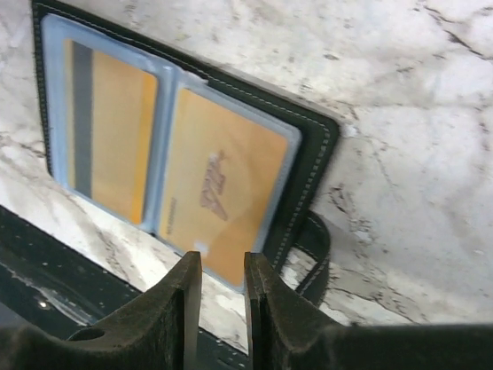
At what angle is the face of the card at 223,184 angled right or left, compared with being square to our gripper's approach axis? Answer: 31 deg left
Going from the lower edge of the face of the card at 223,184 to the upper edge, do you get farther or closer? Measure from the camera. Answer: Closer
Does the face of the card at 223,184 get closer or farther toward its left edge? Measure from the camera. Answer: Farther
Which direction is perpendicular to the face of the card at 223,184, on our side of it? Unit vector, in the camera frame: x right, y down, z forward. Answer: x=-0.47, y=0.37, z=-0.80
